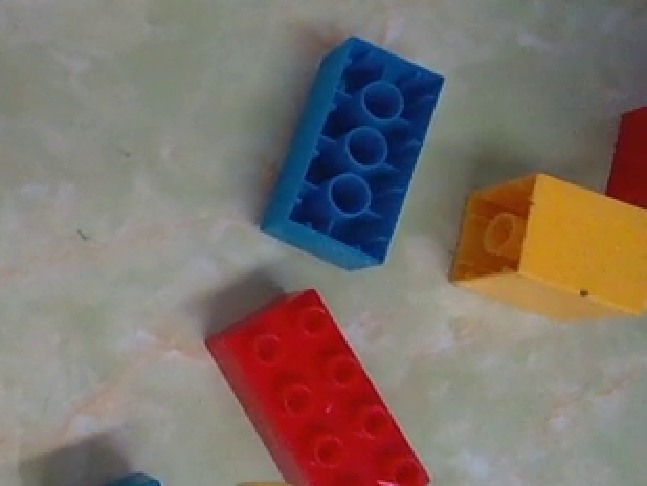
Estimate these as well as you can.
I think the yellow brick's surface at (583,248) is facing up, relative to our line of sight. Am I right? yep
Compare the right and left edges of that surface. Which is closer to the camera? left
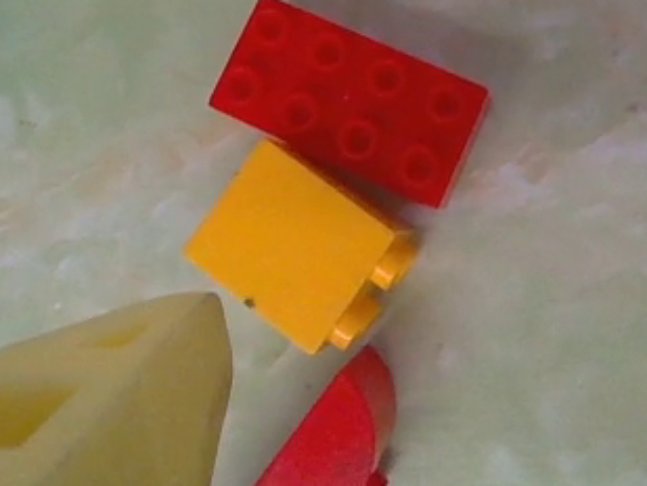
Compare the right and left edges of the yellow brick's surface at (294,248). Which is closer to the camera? right
